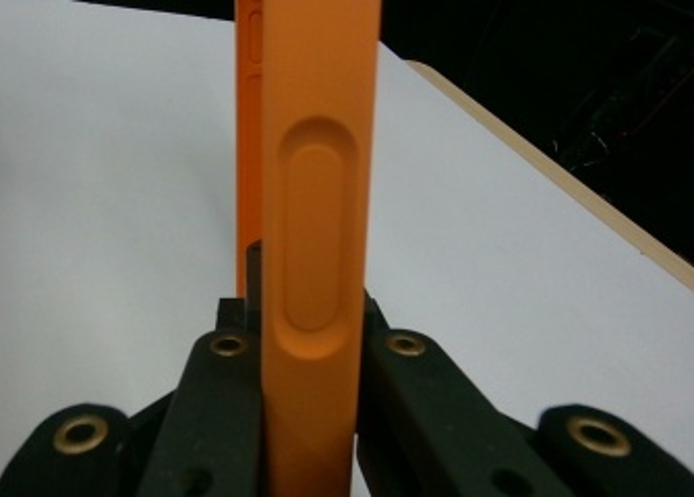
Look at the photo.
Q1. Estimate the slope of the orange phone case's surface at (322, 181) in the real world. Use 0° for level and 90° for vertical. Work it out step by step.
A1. Normal (right, down, forward): [0.23, 0.28, -0.93]
Up: [0.37, -0.70, -0.61]
Result: 63°

